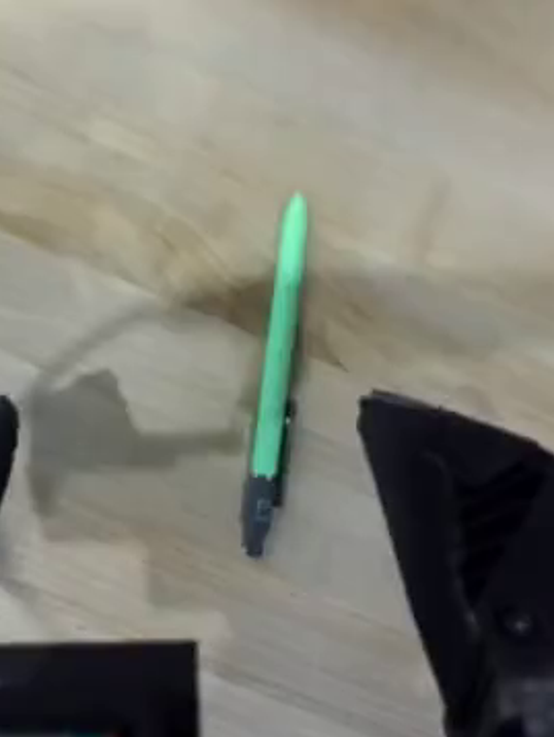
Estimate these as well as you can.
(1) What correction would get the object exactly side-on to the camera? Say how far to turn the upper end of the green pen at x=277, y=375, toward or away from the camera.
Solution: Turn it away from the camera by 1 degree.
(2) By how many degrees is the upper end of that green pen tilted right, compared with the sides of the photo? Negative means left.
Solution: 6
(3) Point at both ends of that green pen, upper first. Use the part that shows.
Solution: x=297, y=194 and x=257, y=557
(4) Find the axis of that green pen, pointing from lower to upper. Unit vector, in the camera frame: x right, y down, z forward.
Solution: x=0.11, y=-0.99, z=0.00
